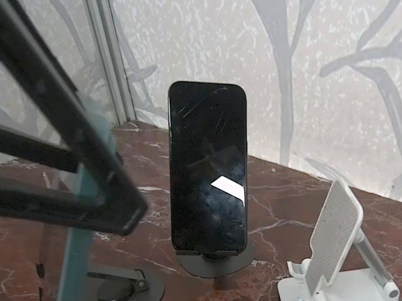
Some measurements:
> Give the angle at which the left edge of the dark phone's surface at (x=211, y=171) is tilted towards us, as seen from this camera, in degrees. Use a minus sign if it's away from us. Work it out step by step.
Normal (right, down, forward): [-0.16, -0.23, -0.96]
Result: -8
